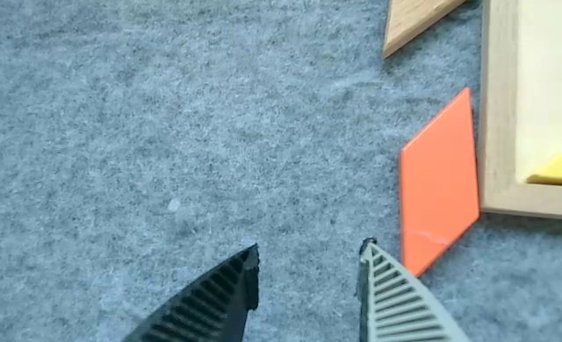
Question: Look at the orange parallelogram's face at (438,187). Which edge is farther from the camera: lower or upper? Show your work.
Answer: Normal (right, down, forward): x=-0.18, y=-0.28, z=-0.94
Result: Upper

